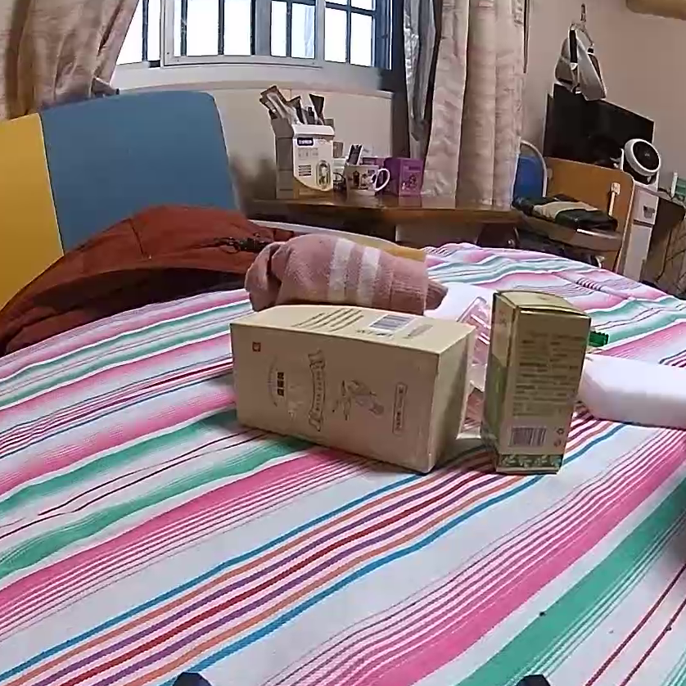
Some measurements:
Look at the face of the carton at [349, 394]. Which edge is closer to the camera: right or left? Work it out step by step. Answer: Normal (right, down, forward): [-0.48, 0.20, -0.85]
Result: Right
